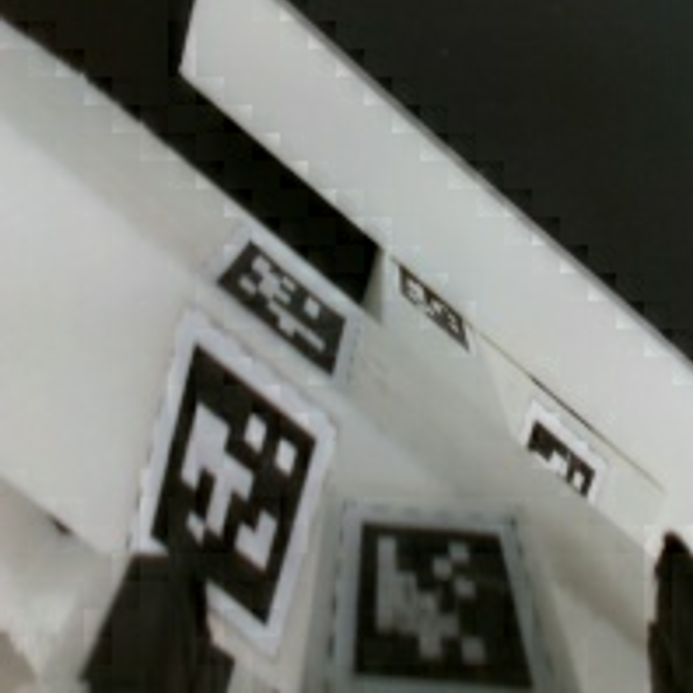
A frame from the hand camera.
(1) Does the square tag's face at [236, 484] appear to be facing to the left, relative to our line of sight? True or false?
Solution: True.
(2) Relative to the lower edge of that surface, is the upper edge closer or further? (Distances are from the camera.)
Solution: Closer.
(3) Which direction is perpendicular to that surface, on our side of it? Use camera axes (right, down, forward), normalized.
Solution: x=-0.10, y=0.29, z=-0.95
